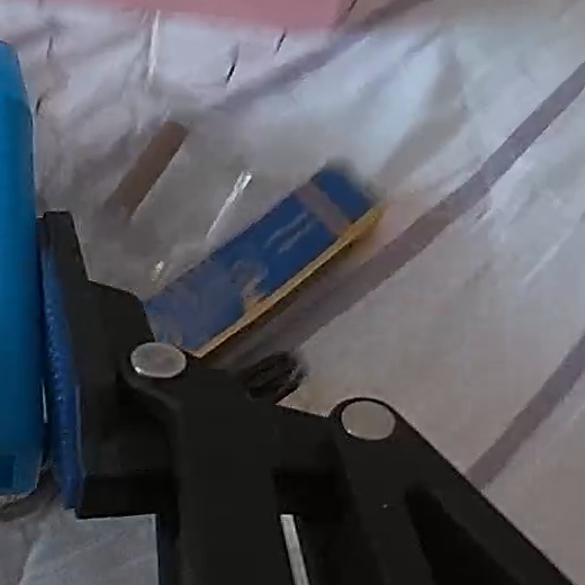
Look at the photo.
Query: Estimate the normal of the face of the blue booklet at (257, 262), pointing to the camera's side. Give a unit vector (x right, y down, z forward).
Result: x=0.26, y=-0.39, z=-0.88
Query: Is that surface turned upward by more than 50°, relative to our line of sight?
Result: Nope.
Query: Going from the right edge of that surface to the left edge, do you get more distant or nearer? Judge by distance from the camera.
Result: Nearer.
